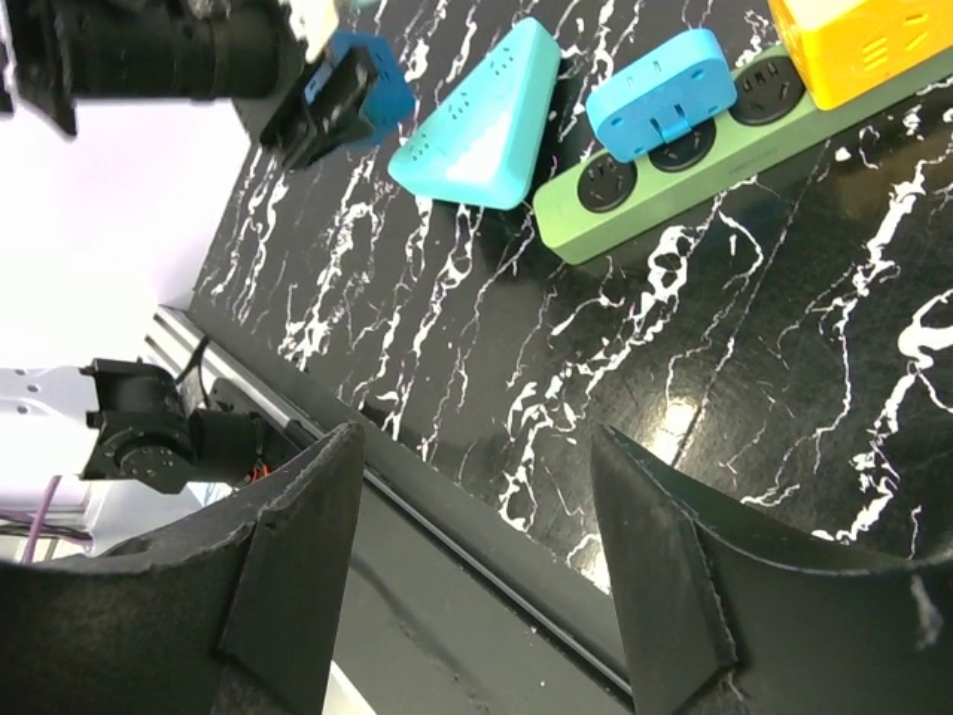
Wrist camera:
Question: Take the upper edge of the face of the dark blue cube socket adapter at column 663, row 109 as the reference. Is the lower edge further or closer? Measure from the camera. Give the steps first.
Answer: Normal (right, down, forward): (0.24, 0.93, -0.28)
Result: further

